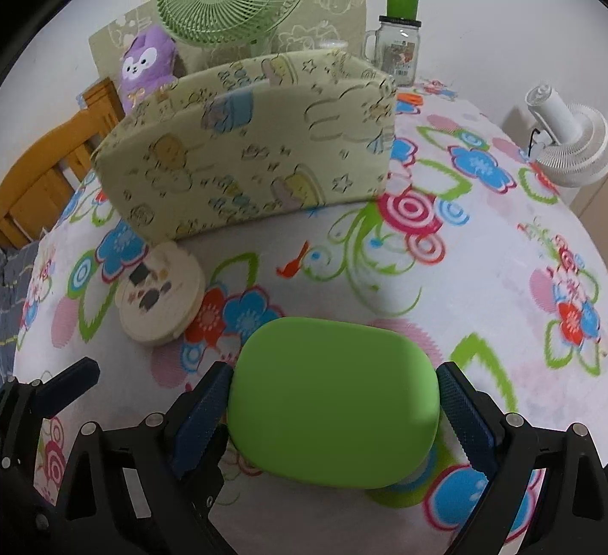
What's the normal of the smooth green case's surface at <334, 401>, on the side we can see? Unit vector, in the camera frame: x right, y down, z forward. (-0.08, -0.54, -0.84)
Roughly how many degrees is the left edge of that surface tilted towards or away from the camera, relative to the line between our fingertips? towards by 1°
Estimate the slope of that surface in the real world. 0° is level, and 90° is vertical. 2°
